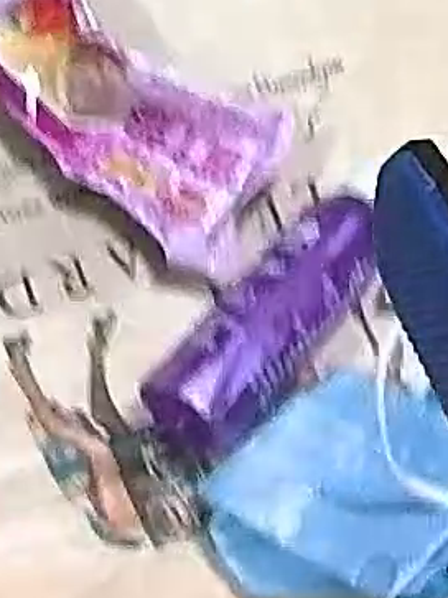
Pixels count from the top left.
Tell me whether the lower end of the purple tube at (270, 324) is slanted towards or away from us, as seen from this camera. towards us
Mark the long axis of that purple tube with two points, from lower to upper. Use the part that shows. (165, 440) and (369, 204)
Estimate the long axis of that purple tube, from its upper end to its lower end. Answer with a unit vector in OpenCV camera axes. x=-0.61, y=0.70, z=-0.37
